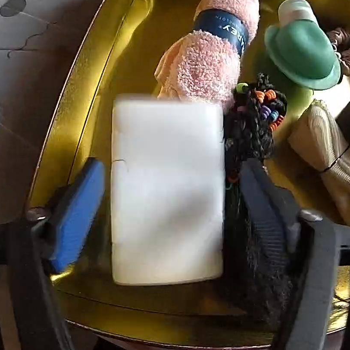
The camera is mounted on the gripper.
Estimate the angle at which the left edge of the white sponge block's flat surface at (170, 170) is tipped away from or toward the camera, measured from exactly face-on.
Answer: toward the camera by 1°
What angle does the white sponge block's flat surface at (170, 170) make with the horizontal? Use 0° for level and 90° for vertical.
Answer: 9°
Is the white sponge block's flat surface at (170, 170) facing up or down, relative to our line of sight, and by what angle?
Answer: up by 8°
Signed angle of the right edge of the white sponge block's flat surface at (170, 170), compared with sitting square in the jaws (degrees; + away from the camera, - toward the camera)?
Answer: 1
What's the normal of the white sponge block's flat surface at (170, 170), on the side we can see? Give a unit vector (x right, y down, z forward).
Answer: x=0.04, y=-0.12, z=-0.99
